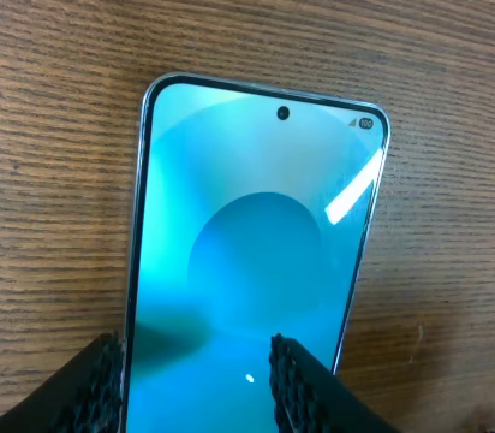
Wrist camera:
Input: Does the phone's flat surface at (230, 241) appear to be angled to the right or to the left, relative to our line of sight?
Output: right
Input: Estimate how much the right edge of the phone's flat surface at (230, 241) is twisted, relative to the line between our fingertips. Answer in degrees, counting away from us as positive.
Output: 17
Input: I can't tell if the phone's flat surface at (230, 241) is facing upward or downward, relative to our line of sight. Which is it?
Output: down
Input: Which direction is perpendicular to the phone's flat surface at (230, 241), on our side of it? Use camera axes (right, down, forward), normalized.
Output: (0.40, 0.26, -0.88)
